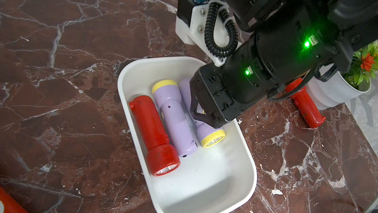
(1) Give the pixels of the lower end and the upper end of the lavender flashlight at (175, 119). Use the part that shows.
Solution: (188, 155) and (161, 80)
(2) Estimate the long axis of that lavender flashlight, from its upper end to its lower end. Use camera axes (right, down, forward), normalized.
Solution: (0.35, 0.88, -0.33)
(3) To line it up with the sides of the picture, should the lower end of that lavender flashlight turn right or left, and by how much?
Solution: turn it left by 20°
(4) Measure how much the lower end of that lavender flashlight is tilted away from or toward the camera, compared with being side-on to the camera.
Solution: toward by 18°
